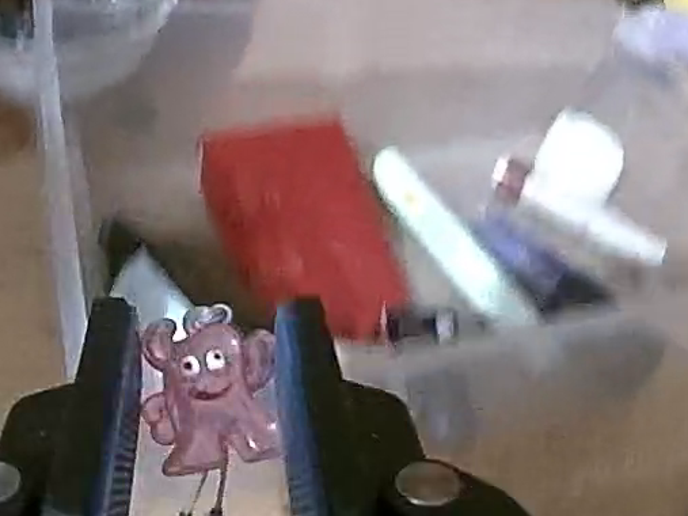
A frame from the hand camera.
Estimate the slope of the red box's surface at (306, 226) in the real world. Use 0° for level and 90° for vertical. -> 13 degrees
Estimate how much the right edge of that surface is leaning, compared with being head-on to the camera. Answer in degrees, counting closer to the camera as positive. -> -18
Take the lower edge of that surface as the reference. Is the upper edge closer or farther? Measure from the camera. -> Farther
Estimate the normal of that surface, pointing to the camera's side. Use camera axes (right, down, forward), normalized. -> x=0.31, y=-0.46, z=-0.83
